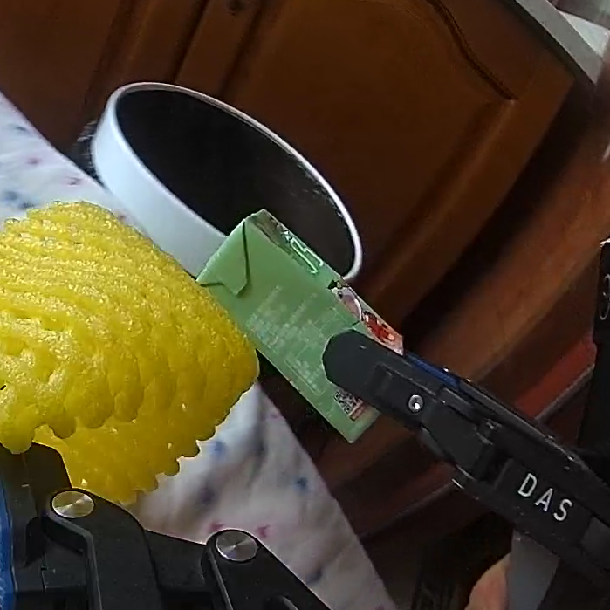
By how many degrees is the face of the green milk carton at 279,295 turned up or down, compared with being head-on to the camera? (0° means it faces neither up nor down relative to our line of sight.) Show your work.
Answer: Normal (right, down, forward): [0.02, 0.20, -0.98]
Result: Down by 11 degrees
